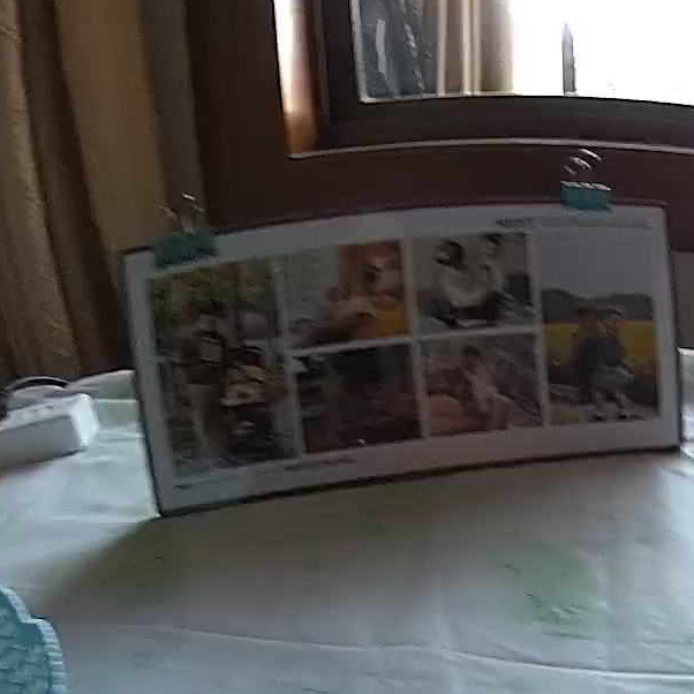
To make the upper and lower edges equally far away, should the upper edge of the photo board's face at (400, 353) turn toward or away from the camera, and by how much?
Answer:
turn it toward the camera by 1 deg
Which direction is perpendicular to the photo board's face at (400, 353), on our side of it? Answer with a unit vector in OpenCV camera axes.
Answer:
(0.02, -0.03, -1.00)
